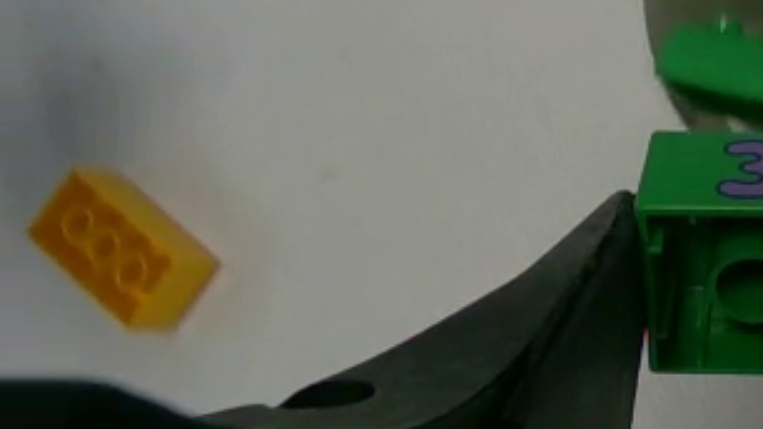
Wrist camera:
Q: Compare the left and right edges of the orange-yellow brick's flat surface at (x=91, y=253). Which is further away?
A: left
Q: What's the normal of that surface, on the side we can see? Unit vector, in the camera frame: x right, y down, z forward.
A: x=-0.52, y=-0.06, z=-0.85
